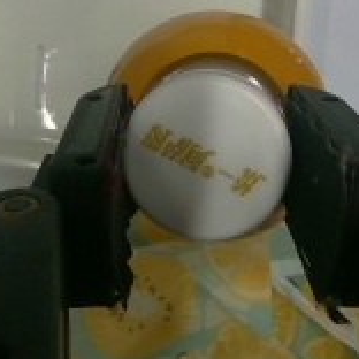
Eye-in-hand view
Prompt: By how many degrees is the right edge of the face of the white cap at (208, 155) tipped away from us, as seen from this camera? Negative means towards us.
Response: 0

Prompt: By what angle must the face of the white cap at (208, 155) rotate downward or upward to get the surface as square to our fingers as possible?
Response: turn it 8 degrees down

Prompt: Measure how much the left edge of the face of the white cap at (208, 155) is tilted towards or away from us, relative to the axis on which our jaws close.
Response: 6 degrees away

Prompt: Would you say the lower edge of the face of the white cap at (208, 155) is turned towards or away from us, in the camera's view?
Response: away

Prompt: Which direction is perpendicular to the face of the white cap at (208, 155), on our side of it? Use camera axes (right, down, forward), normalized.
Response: x=-0.06, y=0.30, z=-0.95

